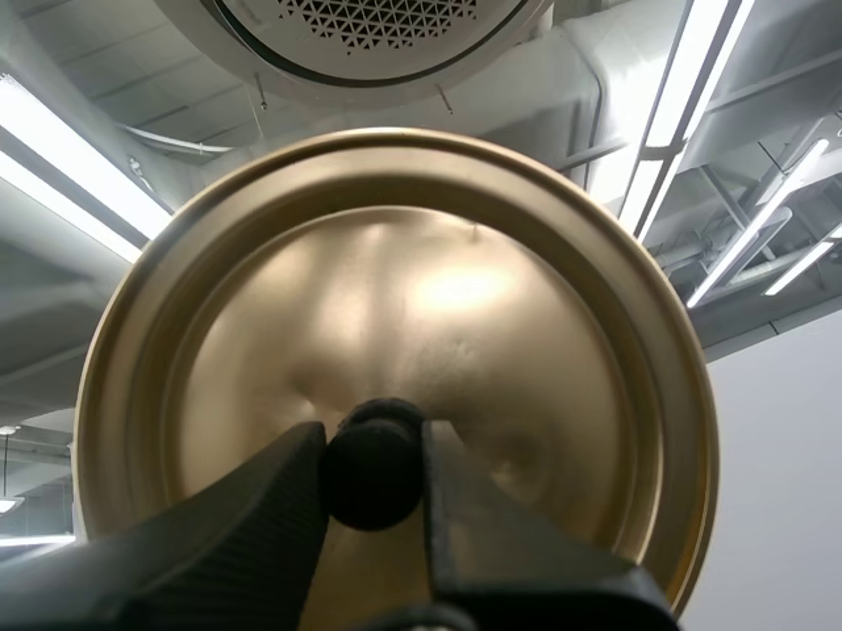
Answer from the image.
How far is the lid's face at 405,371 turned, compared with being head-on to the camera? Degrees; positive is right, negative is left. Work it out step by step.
Normal (right, down, forward): x=-0.05, y=-0.07, z=-1.00
Result: -5
